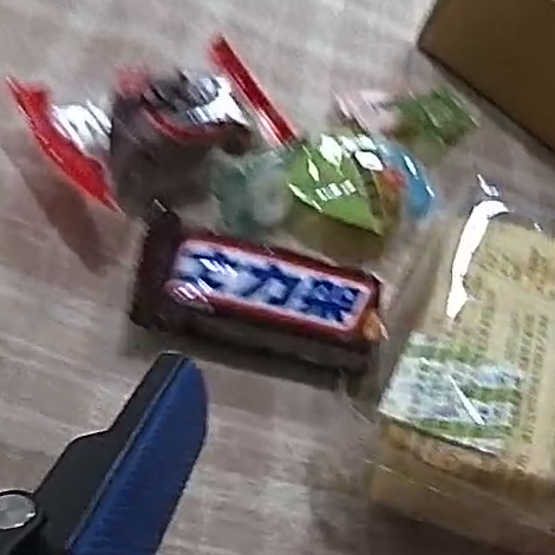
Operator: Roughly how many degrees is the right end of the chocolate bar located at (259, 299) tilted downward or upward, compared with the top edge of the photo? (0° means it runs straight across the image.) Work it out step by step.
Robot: Ends: right (386, 325); left (134, 269)
Result: 12° down.
